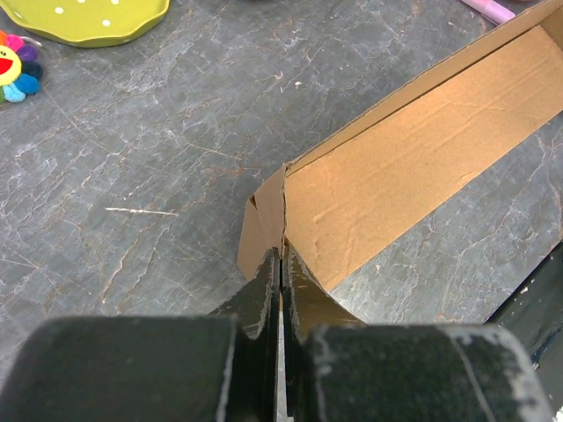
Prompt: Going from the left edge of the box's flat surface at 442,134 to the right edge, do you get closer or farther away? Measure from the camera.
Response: Farther away

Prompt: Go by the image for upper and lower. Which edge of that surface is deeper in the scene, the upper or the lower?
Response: Upper

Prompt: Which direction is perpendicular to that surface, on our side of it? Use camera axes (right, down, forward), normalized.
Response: [0.14, -0.28, -0.95]

